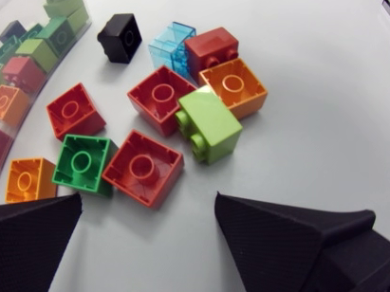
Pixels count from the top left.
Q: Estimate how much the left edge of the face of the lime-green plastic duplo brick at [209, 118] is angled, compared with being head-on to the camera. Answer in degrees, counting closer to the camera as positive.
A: 3
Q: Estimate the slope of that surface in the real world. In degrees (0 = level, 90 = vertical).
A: 1°
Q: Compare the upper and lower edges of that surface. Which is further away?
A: Upper
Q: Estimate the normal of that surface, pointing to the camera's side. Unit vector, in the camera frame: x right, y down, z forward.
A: x=0.00, y=-0.38, z=-0.93
